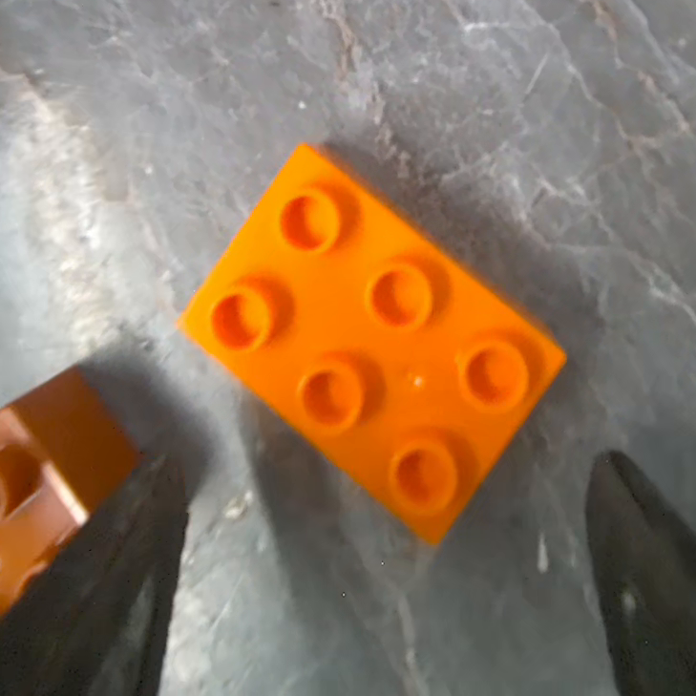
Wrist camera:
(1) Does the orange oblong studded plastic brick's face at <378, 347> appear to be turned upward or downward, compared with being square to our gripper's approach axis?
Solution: Up.
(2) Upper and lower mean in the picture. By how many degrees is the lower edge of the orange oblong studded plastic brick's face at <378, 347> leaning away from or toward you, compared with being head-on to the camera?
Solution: 15 deg away.
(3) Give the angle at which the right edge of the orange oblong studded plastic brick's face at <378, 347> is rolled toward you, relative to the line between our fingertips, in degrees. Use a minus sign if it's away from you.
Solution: 4
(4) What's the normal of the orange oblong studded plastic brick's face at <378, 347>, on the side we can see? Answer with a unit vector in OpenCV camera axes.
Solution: [-0.13, 0.25, -0.96]
